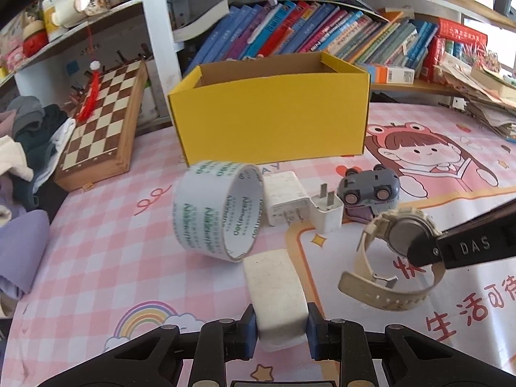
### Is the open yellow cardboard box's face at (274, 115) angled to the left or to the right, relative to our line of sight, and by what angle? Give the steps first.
Normal (right, down, forward): x=0.06, y=0.63, z=-0.78
Result: Right by 6 deg.

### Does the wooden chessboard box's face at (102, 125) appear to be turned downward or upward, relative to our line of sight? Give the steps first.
Normal (right, down, forward): x=-0.07, y=-0.45, z=-0.89
Result: Up.

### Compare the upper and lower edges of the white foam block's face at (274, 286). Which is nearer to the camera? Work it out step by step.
Normal (right, down, forward): x=-0.10, y=-0.82, z=-0.56
Result: Lower.

